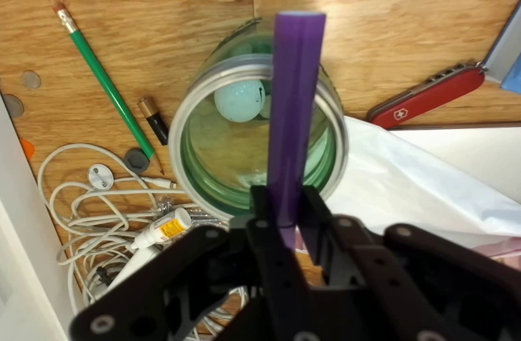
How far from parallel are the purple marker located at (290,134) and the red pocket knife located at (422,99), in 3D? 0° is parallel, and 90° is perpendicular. 60°.
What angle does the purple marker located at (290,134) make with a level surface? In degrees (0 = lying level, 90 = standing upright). 3°.
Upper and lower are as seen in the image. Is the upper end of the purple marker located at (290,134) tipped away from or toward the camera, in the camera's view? Toward the camera.
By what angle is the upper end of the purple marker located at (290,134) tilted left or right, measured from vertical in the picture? Right by 4°.
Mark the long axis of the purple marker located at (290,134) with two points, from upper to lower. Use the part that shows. (298,11) and (282,247)
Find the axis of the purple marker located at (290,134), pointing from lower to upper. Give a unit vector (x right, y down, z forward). (0.02, -0.87, -0.50)
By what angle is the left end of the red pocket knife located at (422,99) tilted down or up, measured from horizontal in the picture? Down by 25°.
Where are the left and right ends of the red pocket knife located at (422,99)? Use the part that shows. (369,124) and (484,69)
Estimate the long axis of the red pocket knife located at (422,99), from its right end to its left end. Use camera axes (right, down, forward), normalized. (-0.87, 0.42, 0.24)
